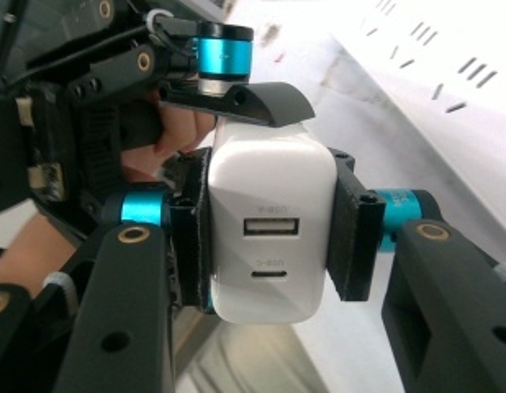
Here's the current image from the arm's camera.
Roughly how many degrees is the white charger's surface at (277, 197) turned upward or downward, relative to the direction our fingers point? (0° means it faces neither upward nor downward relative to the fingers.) down by 1 degree
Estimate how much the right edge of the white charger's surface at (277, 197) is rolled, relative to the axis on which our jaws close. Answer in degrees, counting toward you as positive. 0
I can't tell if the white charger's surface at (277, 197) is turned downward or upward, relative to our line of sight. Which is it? down
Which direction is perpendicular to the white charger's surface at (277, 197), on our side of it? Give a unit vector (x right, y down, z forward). (0.06, 0.33, -0.94)
